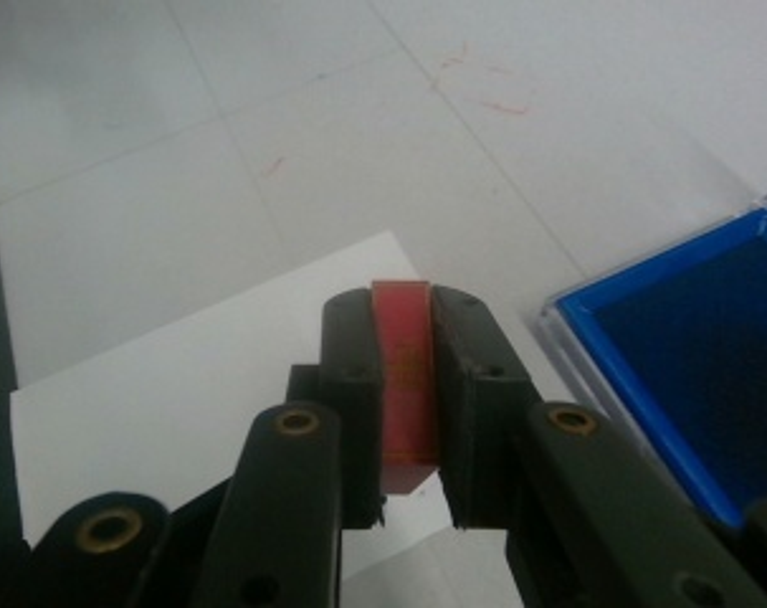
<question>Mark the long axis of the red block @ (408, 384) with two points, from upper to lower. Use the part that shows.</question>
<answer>(401, 281) and (416, 492)</answer>
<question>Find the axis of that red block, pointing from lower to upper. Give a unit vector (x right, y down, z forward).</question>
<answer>(-0.04, -0.86, 0.51)</answer>
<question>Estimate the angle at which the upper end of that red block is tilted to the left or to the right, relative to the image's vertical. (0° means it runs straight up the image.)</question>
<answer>4 degrees left</answer>
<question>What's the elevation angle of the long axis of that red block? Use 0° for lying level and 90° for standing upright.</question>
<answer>3 degrees</answer>
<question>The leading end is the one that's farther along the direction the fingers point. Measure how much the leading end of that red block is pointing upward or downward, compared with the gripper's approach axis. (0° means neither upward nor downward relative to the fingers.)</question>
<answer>41 degrees up</answer>
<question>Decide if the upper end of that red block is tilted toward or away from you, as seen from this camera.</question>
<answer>away</answer>
